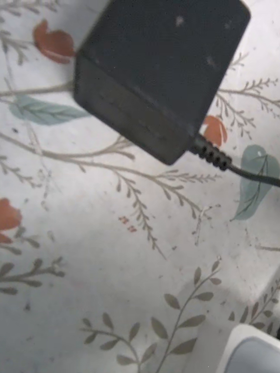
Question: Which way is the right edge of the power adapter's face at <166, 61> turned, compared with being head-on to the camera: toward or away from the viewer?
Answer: away

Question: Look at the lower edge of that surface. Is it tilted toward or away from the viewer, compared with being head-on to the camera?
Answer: toward

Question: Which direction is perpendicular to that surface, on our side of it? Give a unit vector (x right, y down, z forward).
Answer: (0.20, -0.26, -0.95)

